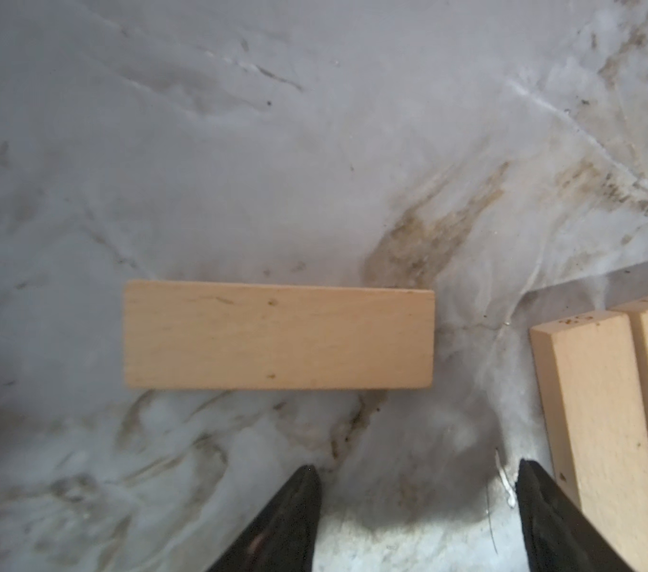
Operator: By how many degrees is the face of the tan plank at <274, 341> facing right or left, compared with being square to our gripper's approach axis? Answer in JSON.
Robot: {"direction": "right", "degrees": 7}
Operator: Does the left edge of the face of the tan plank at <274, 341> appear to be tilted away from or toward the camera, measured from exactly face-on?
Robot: Away
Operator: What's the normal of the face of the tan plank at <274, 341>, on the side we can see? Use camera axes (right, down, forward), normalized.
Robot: (-0.17, 0.01, -0.99)
